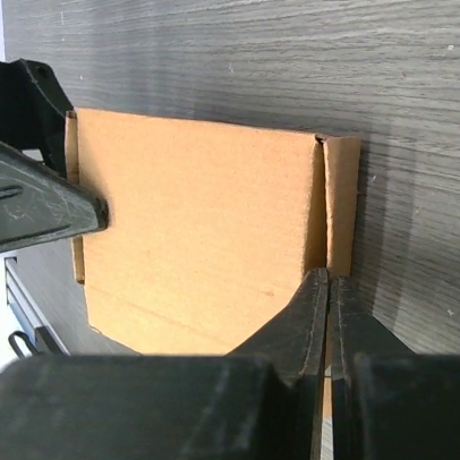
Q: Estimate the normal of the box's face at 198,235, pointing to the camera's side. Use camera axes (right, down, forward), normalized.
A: [-0.69, 0.16, -0.71]
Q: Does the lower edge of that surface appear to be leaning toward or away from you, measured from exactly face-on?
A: away from me
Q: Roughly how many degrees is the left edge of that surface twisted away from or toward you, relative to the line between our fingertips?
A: away from me by 30 degrees
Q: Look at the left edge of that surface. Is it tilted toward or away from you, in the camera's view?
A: away from me
